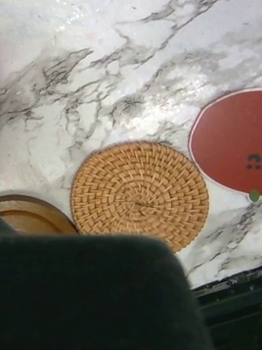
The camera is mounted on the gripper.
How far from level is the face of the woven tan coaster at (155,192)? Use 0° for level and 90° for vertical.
0°
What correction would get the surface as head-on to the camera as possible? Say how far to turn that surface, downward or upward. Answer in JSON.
{"turn": "up", "degrees": 21}
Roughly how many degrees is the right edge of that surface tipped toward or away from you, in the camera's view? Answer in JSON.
{"direction": "away", "degrees": 15}
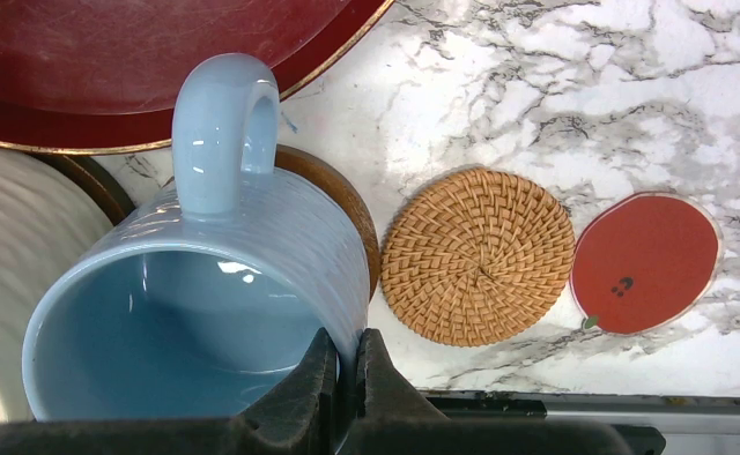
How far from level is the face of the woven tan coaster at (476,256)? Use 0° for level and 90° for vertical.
1°
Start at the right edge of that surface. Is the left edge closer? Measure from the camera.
yes
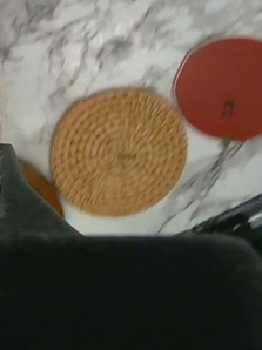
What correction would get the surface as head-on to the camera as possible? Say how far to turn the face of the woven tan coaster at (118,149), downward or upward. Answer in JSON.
{"turn": "up", "degrees": 22}
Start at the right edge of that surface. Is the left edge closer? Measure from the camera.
yes
